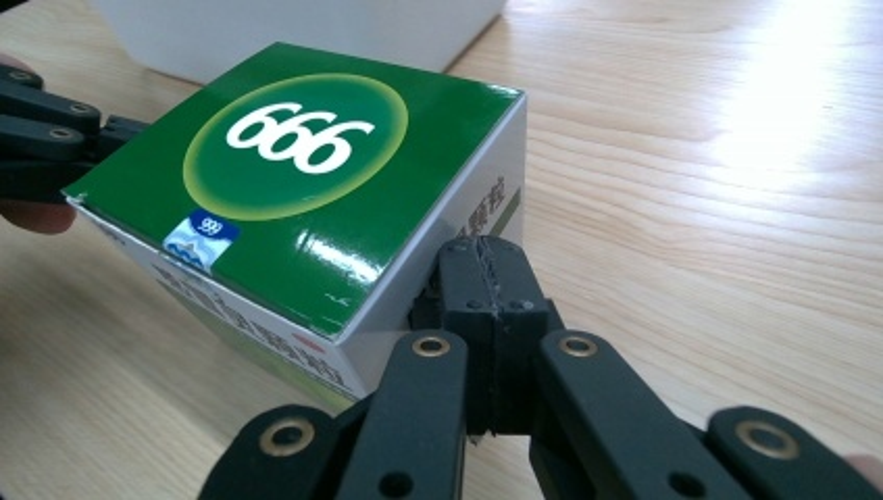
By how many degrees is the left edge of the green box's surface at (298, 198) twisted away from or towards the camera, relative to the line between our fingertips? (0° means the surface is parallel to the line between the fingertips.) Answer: Away from the camera by 5°
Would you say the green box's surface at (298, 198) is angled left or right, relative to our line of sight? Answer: Left
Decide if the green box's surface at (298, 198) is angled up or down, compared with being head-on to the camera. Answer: Up
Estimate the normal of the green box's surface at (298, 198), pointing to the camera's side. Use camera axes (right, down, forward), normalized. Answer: (-0.08, -0.58, -0.81)
